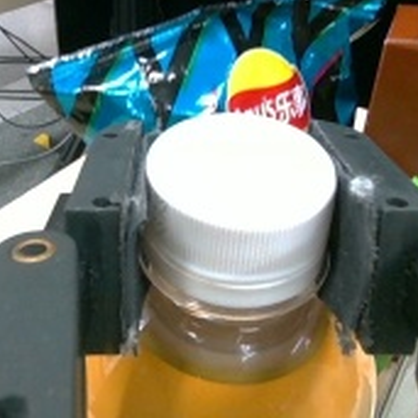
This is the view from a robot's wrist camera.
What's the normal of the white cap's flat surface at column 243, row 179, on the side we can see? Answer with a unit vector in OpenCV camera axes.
(0.06, -0.75, -0.65)
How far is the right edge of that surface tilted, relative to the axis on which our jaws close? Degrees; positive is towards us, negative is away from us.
-2
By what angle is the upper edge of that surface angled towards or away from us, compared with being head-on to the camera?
52 degrees away
